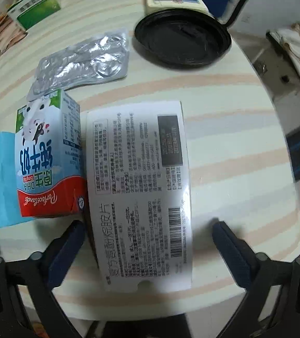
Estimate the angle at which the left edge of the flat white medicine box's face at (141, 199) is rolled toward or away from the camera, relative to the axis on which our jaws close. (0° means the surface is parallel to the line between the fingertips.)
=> Away by 1°
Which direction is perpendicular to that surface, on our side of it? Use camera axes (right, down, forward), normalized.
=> (-0.01, -0.09, -1.00)
